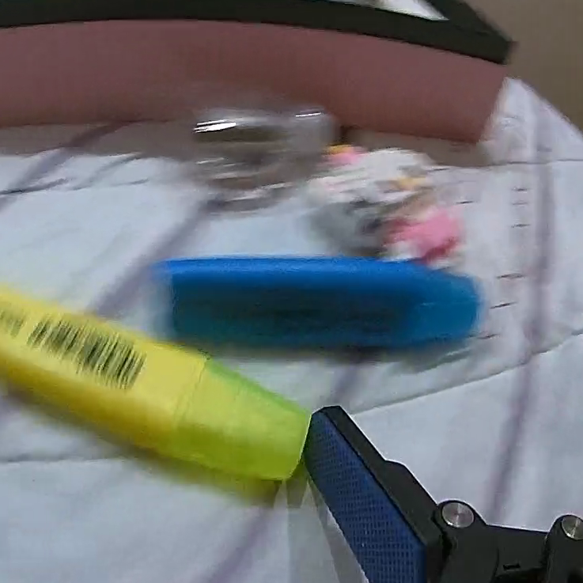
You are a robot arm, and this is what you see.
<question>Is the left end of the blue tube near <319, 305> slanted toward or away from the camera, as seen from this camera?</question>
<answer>Toward.</answer>
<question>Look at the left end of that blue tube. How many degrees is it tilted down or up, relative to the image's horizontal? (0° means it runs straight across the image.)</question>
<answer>0 degrees.</answer>
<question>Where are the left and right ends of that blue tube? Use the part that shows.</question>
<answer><154, 302> and <481, 304></answer>
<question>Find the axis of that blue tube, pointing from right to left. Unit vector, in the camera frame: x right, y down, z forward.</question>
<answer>[-0.96, -0.02, -0.27]</answer>
